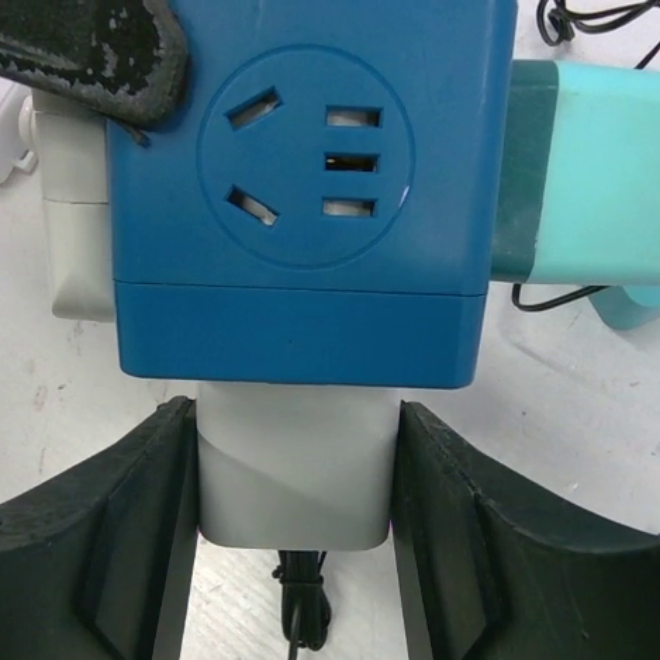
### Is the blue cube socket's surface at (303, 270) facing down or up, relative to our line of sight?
Down.

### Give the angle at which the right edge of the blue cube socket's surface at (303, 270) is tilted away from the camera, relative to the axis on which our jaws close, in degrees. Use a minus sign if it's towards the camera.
-1

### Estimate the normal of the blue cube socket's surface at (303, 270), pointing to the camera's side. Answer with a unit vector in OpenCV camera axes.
x=0.02, y=0.26, z=-0.97

